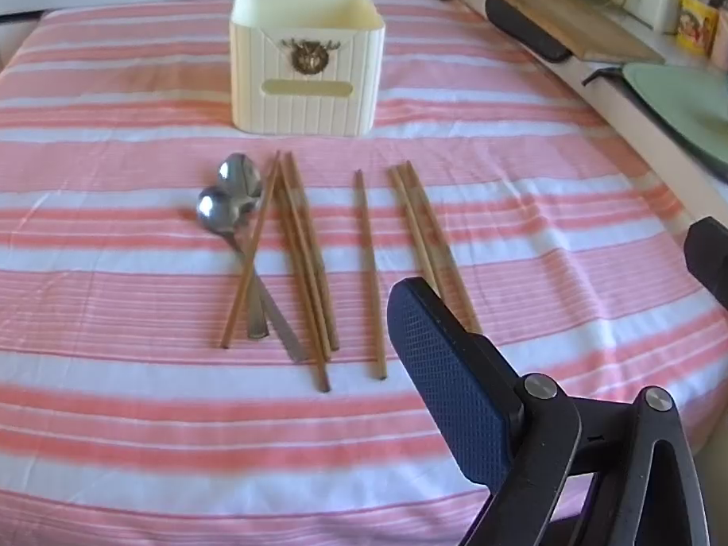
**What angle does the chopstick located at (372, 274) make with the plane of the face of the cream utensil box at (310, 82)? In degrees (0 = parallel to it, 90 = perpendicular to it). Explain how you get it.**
Ends: upper (356, 170); lower (381, 379)
Axis, lower to upper (right, down, forward): (-0.09, -0.75, 0.66)
Other normal: (0.11, 0.76, -0.64)
Result: 88°.

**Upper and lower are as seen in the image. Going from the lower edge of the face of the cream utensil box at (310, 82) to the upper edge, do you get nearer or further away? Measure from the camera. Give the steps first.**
Normal (right, down, forward): (0.11, 0.76, -0.64)
Result: Nearer.

